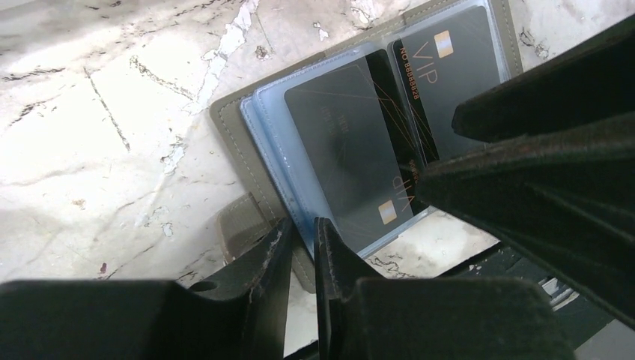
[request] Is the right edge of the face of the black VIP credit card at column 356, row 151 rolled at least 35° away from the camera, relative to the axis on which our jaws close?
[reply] nope
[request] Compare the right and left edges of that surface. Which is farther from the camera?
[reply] right
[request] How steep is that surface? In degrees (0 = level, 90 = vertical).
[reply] 4°
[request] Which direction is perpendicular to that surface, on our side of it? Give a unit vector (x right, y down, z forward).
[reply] [0.33, 0.19, -0.93]
